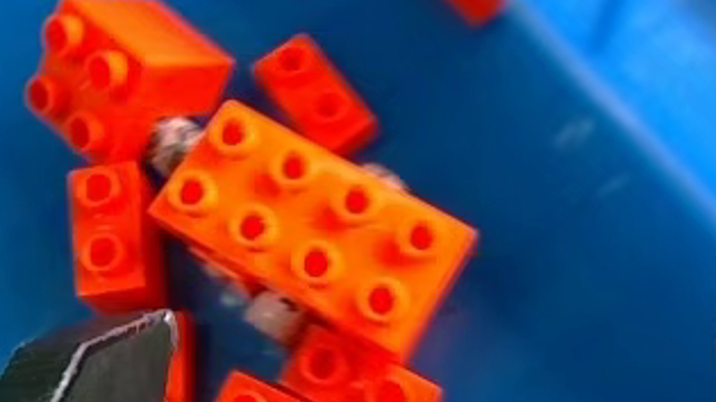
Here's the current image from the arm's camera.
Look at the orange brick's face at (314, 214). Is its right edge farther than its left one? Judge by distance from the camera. no
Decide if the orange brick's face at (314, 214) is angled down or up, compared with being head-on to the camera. up
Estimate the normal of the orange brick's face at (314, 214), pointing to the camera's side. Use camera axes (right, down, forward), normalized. (-0.11, -0.31, -0.94)
